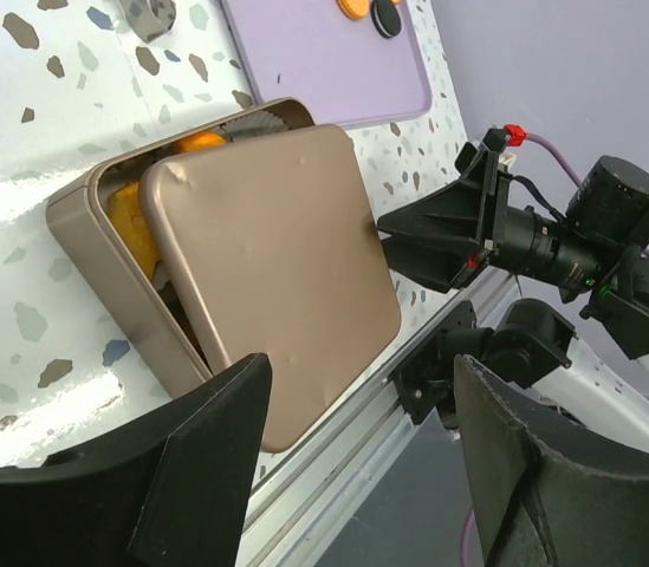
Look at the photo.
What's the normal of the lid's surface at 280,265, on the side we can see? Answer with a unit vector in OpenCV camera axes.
[0.72, -0.12, -0.68]
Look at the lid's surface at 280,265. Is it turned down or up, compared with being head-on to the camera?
up
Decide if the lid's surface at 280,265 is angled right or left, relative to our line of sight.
right
